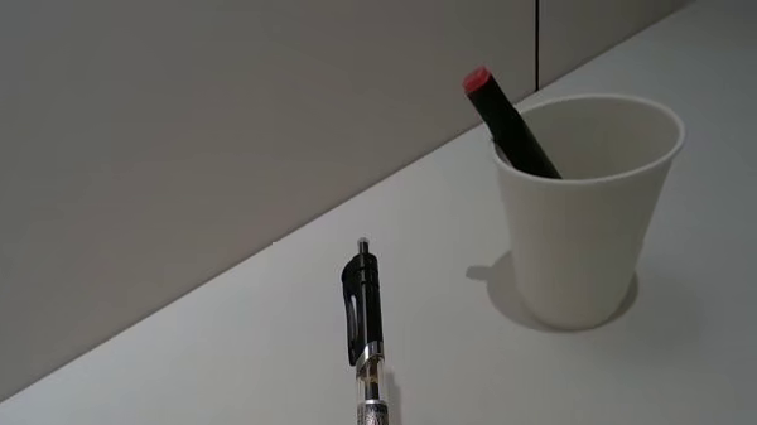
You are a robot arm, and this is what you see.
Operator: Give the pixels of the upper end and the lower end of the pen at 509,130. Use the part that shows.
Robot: 469,74 and 548,184
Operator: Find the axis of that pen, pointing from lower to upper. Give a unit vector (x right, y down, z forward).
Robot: x=-0.65, y=-0.68, z=-0.34
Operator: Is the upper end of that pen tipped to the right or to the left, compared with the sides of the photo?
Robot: To the left
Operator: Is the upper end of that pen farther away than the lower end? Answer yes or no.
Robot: No
